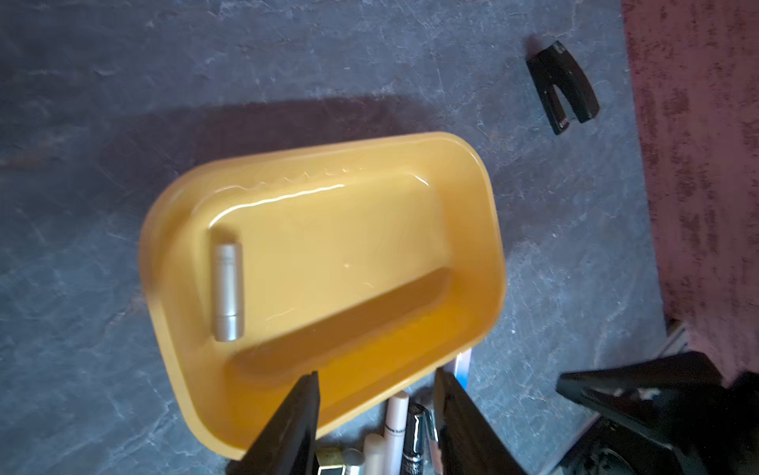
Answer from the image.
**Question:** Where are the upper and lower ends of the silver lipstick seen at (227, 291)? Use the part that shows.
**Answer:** (227, 242) and (228, 342)

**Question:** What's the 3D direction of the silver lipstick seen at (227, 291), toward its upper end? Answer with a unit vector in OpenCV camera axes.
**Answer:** x=-0.02, y=-1.00, z=0.00

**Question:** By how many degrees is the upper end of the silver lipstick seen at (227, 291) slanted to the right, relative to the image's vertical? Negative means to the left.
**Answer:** -1

